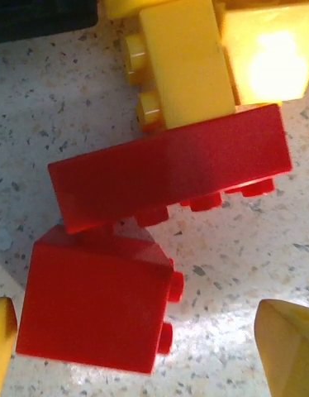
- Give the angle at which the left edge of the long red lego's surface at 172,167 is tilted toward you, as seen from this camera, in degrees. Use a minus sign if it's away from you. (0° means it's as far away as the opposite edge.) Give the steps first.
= Normal (right, down, forward): x=0.12, y=0.06, z=-0.99
Result: 10
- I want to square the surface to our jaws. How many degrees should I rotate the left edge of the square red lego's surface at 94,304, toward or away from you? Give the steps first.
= Normal (right, down, forward): x=0.12, y=0.06, z=-0.99
Line between the fingertips: x=1.00, y=0.00, z=0.06
Result: turn it away from me by 4 degrees
